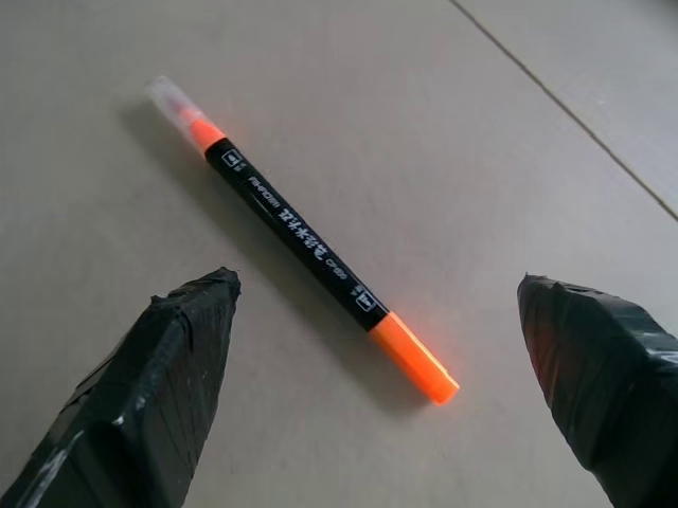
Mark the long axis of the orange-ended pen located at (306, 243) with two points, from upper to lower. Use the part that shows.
(154, 80) and (450, 398)
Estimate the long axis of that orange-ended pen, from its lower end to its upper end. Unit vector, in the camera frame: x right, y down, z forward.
x=-0.68, y=-0.73, z=0.10
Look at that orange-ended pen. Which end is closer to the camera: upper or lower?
Lower.
